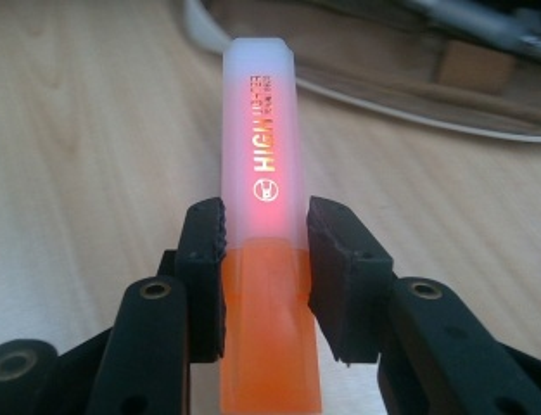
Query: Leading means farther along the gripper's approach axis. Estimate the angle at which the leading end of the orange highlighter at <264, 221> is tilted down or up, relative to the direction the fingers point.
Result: up by 44°
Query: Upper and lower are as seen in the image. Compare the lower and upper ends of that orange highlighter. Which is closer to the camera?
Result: the lower end
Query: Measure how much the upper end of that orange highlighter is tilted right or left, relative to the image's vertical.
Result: left by 2°
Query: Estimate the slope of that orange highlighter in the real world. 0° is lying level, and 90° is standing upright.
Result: 3°
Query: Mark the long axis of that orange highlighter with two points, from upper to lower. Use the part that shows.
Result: <258, 37> and <270, 412>
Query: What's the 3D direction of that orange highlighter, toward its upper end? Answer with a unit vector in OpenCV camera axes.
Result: (-0.04, -0.88, 0.46)
